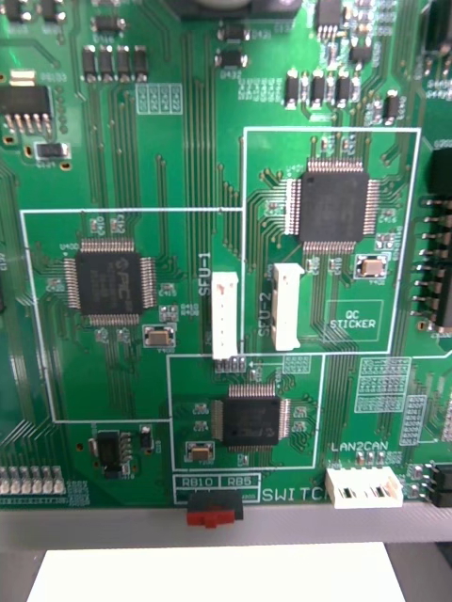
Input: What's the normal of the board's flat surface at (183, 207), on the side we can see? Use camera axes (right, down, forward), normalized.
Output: x=0.04, y=0.30, z=-0.95
